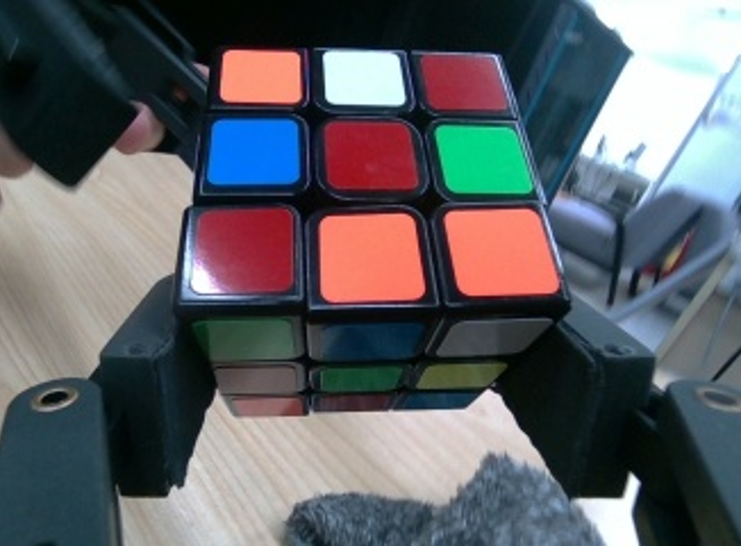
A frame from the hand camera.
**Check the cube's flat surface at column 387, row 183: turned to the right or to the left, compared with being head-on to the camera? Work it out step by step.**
Normal (right, down, forward): x=0.13, y=-0.45, z=-0.89
Result: To the right.

